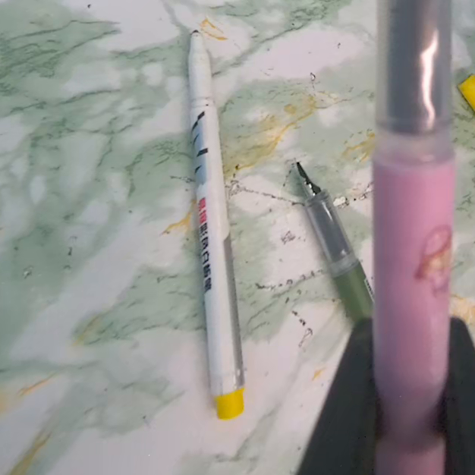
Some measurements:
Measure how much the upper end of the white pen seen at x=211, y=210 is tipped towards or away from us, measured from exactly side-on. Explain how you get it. Ends: upper x=196, y=30; lower x=229, y=418
Axis, lower to upper (right, down, forward): [-0.15, -0.99, 0.01]
Result: 4 degrees away
